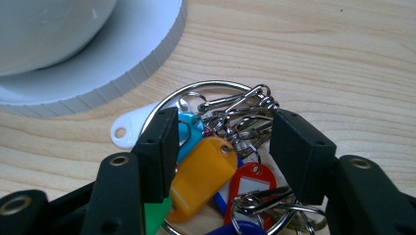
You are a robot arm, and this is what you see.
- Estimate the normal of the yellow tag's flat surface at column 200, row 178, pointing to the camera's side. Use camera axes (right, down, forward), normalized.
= x=-0.21, y=-0.08, z=-0.98
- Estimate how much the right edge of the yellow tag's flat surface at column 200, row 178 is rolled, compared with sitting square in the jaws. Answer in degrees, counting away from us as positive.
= -12
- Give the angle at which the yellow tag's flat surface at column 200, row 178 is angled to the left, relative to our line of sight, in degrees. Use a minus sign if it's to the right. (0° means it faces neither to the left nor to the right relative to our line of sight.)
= 14
